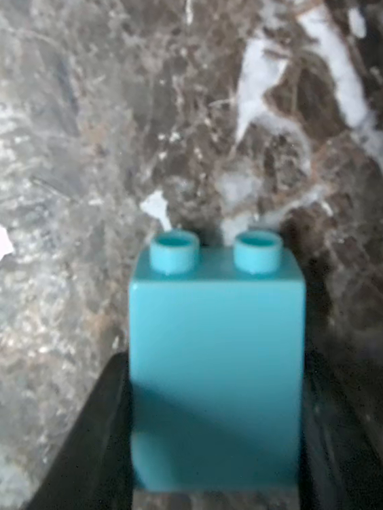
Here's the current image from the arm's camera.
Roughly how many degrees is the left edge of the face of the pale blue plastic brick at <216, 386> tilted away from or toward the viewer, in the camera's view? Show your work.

Normal (right, down, forward): x=-0.05, y=0.37, z=-0.93
Result: 0 deg

